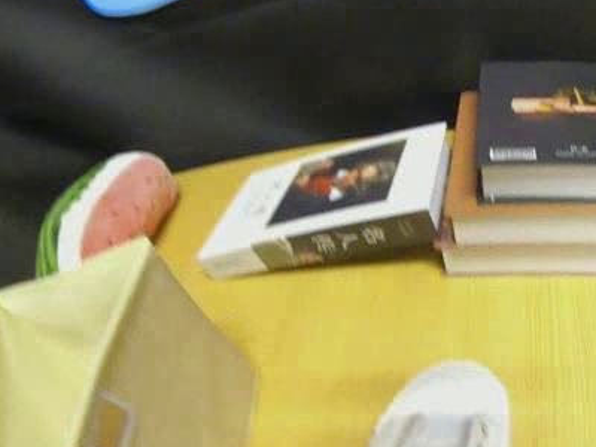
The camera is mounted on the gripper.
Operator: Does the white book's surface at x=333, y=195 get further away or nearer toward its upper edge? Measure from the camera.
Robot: Further away
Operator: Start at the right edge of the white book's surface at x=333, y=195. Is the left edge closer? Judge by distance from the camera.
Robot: No
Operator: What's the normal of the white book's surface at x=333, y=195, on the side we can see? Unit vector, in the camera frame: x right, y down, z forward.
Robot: x=-0.48, y=-0.74, z=-0.47
